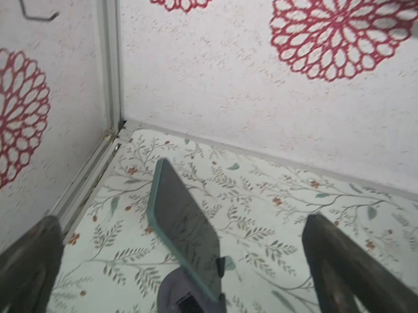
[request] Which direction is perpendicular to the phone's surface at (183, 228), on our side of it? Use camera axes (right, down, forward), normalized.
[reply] (0.91, -0.28, -0.31)
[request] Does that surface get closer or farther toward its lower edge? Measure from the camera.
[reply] Closer.
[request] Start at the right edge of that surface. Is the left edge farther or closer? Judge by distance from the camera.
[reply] Closer.
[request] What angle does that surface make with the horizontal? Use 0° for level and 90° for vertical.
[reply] 57°.
